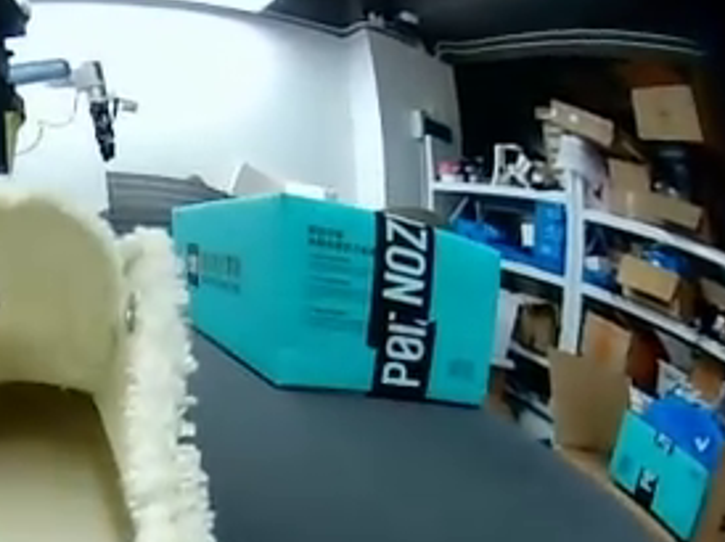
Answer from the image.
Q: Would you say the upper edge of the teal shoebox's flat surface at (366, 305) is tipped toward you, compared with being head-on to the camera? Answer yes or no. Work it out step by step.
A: Normal (right, down, forward): (0.51, 0.11, -0.85)
Result: Yes
